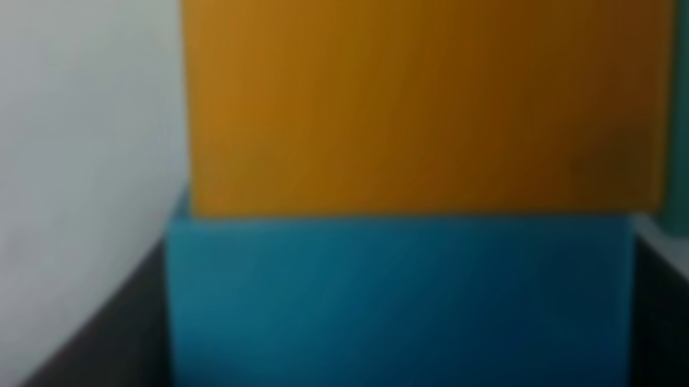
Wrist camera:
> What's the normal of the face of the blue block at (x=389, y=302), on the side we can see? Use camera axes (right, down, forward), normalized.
(-0.01, 0.36, -0.93)
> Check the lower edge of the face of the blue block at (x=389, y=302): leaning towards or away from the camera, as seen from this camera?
away
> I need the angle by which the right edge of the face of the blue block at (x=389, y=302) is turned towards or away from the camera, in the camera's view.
away by 2°
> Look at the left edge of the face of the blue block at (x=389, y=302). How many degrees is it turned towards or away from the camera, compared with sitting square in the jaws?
away by 2°
